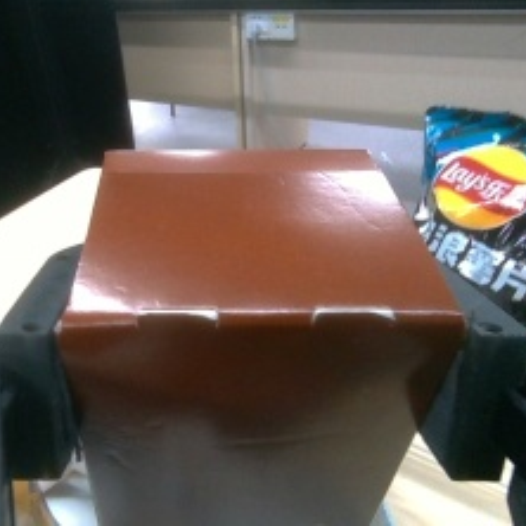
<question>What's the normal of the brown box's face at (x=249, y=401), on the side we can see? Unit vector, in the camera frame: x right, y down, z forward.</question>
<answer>x=0.13, y=0.59, z=-0.80</answer>
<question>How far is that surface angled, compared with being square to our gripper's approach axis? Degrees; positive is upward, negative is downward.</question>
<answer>-17</answer>
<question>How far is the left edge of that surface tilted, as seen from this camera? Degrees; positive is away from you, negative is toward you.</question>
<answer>-9</answer>
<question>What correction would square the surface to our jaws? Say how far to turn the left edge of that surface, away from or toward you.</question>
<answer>Turn it away from me by 1 deg.</answer>
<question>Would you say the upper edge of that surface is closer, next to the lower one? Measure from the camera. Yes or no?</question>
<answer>Yes.</answer>
